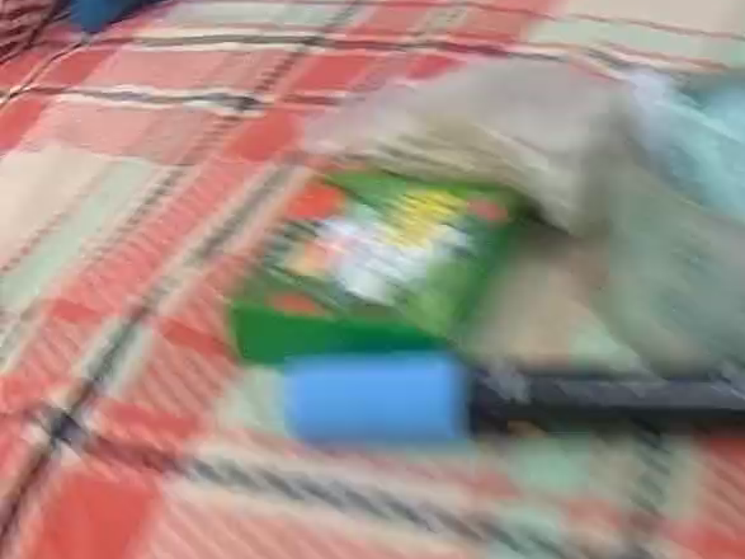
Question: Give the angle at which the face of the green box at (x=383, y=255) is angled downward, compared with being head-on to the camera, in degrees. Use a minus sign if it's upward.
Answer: -53

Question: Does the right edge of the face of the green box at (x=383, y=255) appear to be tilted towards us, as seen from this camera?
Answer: yes

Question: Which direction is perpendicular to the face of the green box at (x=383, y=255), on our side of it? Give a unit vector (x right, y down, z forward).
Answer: (-0.16, -0.78, -0.61)

